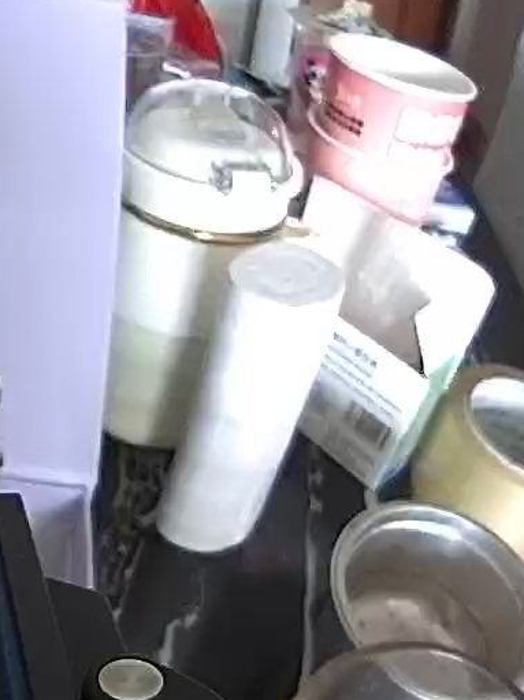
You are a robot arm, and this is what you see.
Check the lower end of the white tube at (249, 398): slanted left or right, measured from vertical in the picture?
Left.
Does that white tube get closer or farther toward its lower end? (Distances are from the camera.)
Farther.
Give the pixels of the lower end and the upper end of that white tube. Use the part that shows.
(192, 551) and (297, 243)
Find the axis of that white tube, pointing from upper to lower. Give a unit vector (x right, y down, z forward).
(-0.26, 0.81, 0.53)
